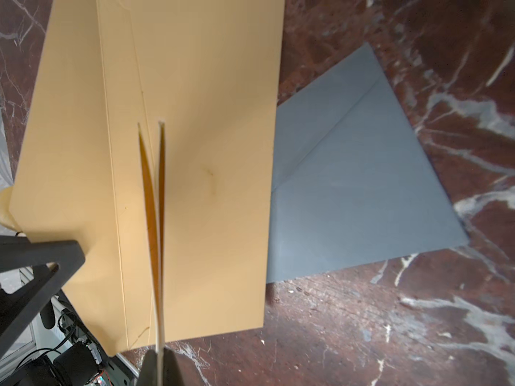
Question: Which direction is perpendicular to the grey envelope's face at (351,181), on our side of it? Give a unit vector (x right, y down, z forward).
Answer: [-0.31, 0.20, -0.93]

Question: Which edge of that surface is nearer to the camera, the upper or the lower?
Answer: The upper edge

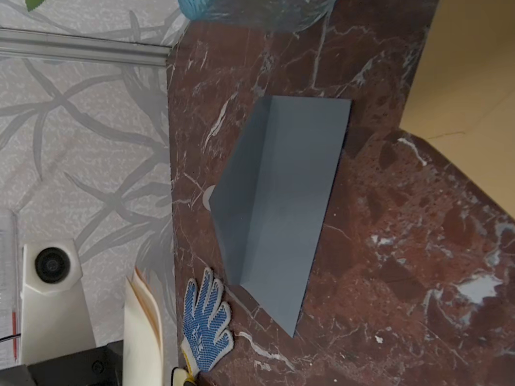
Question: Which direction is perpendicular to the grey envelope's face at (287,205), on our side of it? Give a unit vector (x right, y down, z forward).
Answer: [-0.83, 0.00, -0.56]

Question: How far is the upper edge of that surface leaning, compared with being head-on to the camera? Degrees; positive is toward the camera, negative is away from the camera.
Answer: 1

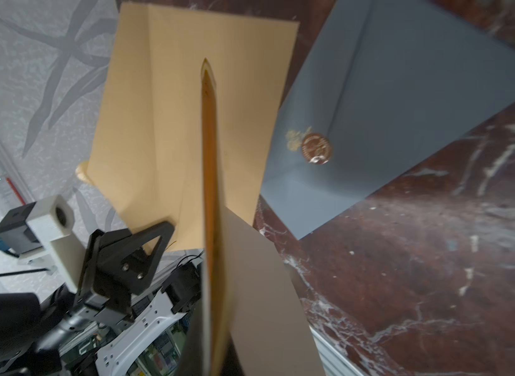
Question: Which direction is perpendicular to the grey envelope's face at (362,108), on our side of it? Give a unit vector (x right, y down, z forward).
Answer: [-0.68, 0.43, -0.60]

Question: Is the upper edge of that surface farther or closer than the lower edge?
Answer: Closer

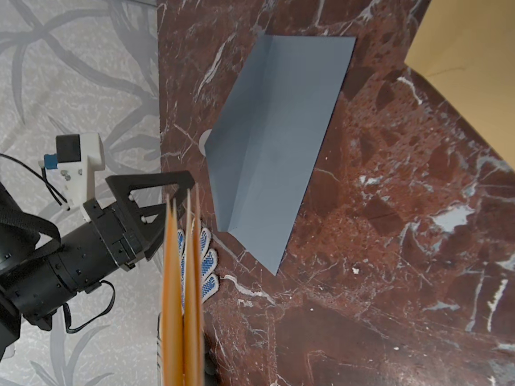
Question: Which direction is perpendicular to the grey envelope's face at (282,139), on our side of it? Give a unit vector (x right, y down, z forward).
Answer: [-0.78, -0.01, -0.62]

